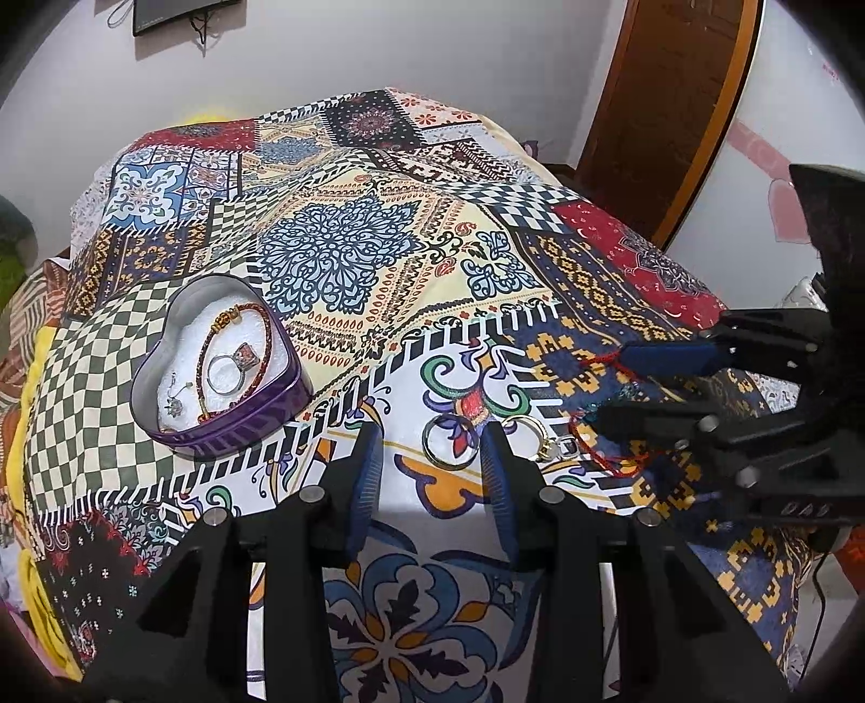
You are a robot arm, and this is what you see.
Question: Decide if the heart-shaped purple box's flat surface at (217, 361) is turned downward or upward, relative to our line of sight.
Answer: upward

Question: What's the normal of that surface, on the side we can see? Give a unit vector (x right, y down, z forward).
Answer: (0.02, -0.52, -0.86)

